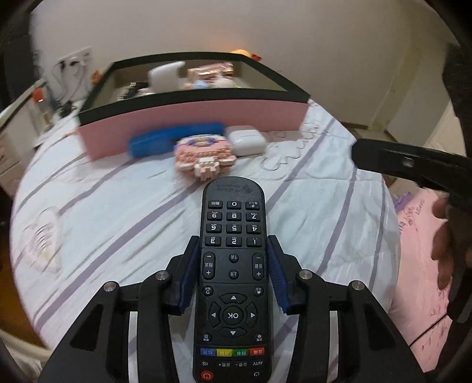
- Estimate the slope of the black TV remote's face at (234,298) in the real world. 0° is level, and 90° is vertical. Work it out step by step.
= Normal (right, down, forward): [0.09, -0.64, -0.76]
Up: [0.17, -0.60, -0.78]
Result: 5°
